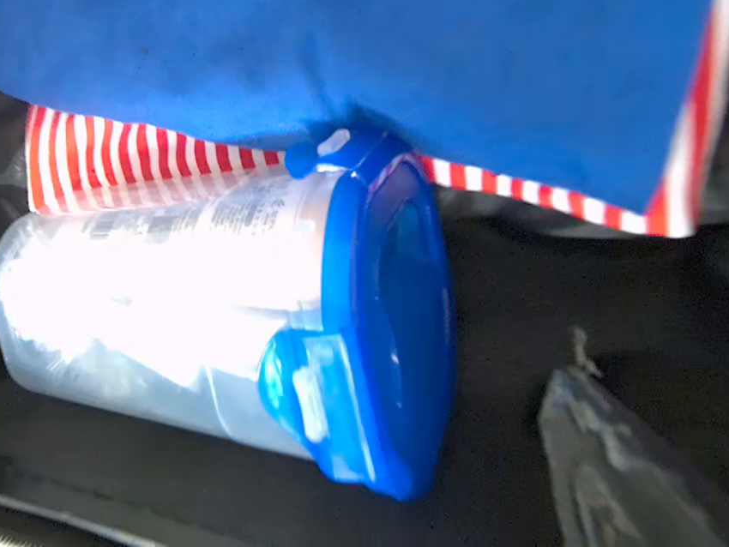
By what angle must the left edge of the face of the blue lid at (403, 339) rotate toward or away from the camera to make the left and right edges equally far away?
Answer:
turn it away from the camera by 70°
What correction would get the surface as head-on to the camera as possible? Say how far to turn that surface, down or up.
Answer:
0°
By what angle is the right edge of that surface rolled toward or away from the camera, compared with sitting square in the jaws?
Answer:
away by 56°
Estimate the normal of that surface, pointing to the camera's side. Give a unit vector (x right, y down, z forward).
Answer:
(0.92, -0.03, -0.39)
